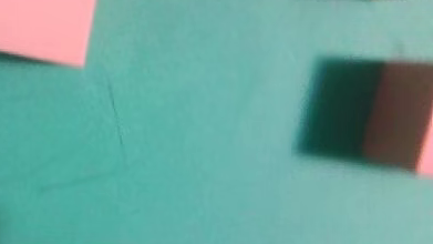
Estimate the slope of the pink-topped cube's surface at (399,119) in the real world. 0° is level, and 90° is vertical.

85°

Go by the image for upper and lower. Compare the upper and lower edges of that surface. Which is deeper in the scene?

the upper edge

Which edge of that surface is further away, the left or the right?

the left edge

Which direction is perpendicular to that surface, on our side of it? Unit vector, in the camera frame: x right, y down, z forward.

[-0.91, -0.20, -0.37]

